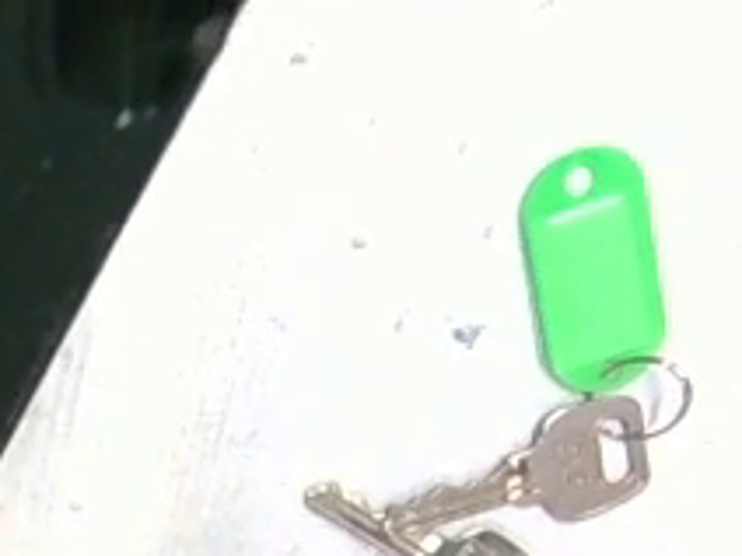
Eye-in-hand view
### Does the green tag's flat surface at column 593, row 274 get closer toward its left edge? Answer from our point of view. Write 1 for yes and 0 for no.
1

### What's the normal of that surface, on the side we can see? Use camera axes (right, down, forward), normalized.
[0.23, -0.01, -0.97]

